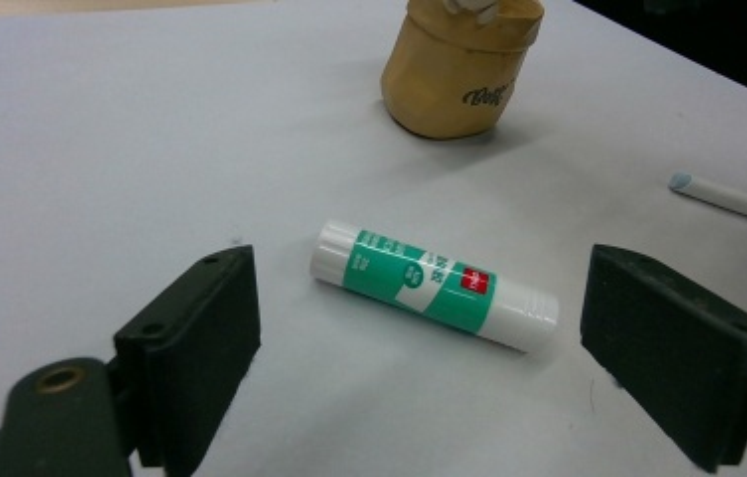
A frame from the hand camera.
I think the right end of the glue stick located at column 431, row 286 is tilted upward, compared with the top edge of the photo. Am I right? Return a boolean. False
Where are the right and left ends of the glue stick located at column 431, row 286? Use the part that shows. column 554, row 330 and column 316, row 245
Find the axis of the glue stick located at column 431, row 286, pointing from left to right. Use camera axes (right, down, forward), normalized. [0.94, 0.33, -0.11]
